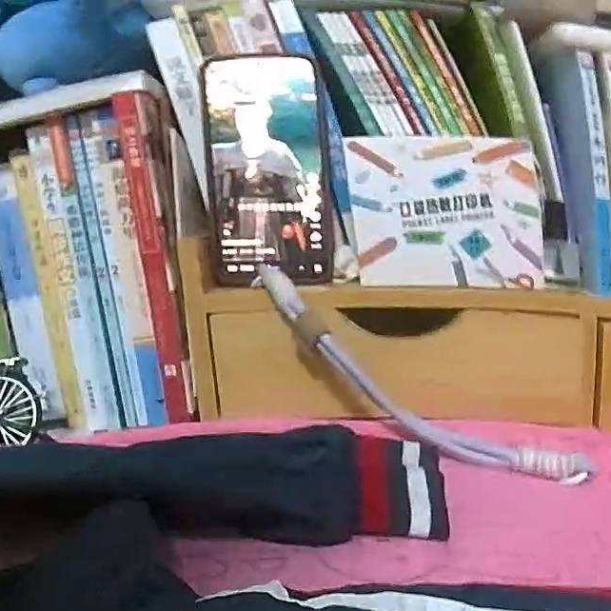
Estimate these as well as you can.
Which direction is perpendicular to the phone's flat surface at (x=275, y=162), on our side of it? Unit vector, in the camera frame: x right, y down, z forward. x=0.00, y=-0.03, z=-1.00
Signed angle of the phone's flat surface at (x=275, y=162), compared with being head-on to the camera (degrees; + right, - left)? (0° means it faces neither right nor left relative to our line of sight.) -2
